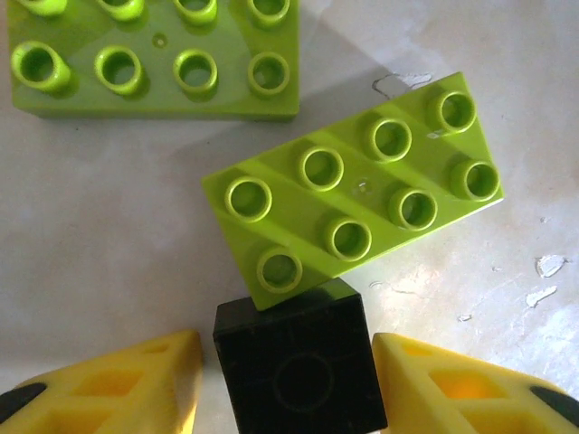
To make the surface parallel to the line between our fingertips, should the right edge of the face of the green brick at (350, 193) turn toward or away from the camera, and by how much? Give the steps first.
Normal (right, down, forward): (0.13, 0.03, -0.99)
Line between the fingertips: (1.00, 0.01, 0.01)
Result: turn it toward the camera by 7 degrees
